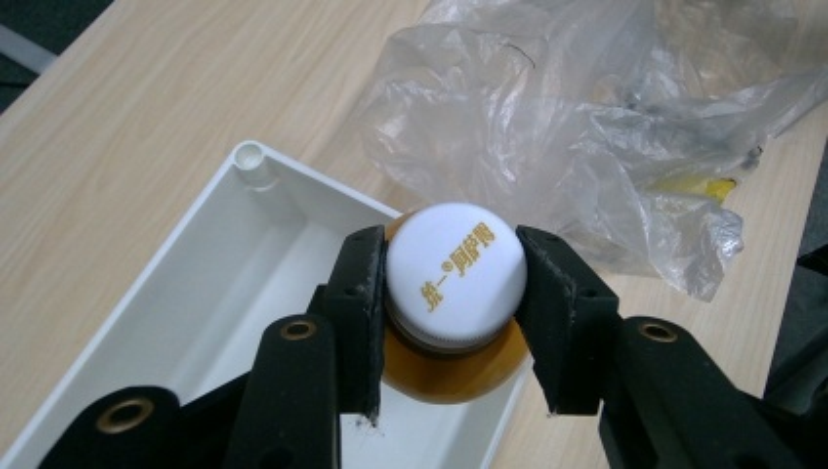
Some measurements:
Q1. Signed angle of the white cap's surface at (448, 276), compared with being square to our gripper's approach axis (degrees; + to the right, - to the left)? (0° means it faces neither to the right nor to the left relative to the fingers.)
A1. 1

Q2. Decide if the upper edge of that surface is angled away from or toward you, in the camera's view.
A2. away

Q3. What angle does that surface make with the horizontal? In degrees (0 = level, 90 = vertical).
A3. 1 deg

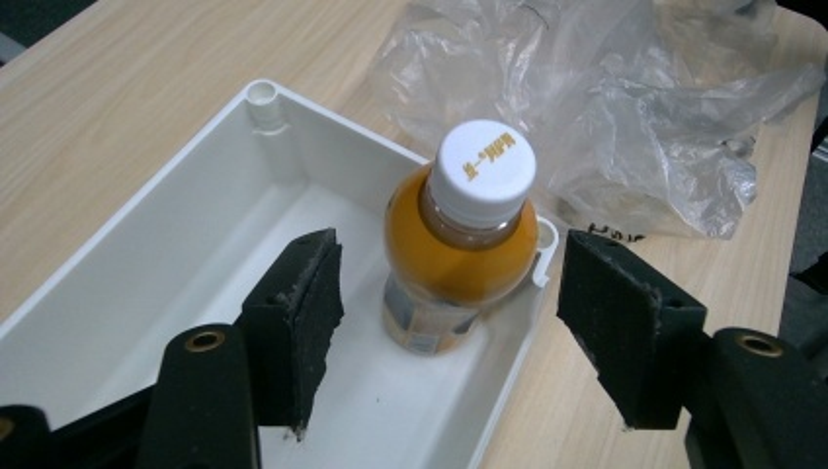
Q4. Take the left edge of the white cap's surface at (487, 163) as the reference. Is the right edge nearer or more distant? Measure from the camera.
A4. more distant

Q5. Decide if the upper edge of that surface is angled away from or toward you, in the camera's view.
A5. away

